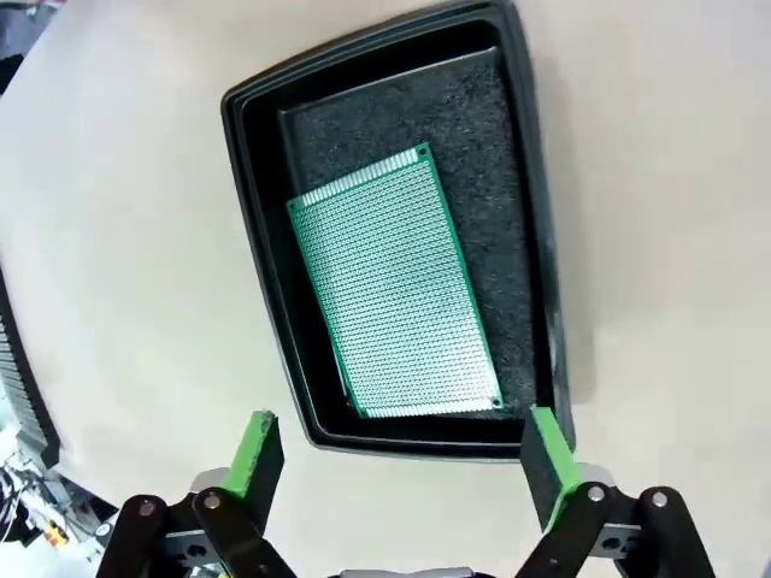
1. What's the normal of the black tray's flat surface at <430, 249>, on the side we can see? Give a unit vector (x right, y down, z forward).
[-0.40, 0.25, -0.88]
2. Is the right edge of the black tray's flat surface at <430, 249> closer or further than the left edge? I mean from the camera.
Closer
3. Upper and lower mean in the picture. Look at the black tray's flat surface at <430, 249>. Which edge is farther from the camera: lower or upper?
Lower
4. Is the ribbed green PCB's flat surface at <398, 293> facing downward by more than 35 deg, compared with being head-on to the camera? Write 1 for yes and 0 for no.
0
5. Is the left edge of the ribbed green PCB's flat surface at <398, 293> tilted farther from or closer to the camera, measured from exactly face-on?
Farther
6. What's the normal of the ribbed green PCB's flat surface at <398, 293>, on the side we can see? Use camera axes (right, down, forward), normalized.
[-0.41, 0.27, -0.87]
